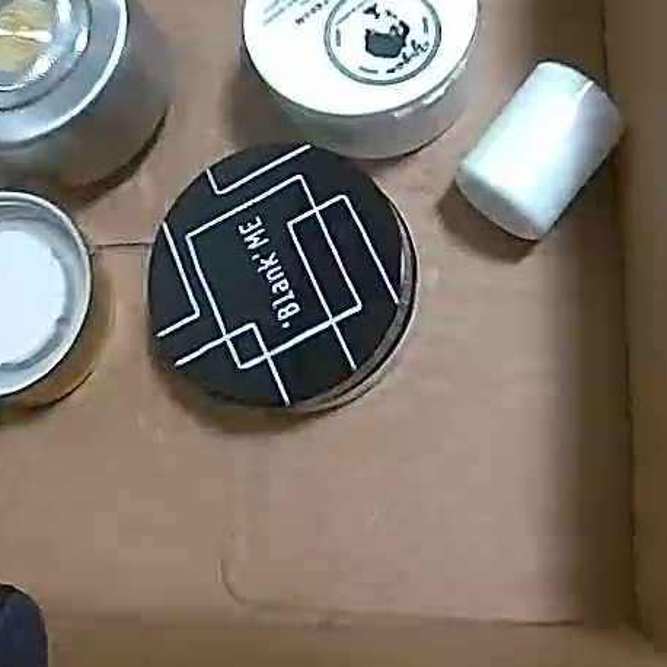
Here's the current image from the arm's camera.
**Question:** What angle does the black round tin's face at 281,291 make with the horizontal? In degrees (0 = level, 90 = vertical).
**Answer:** 6 deg

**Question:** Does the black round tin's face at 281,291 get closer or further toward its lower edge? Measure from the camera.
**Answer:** Closer

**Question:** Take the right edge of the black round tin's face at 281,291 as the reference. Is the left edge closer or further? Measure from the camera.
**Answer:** Further

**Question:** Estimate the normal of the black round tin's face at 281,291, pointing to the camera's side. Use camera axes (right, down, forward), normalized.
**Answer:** (-0.23, -0.13, -0.96)

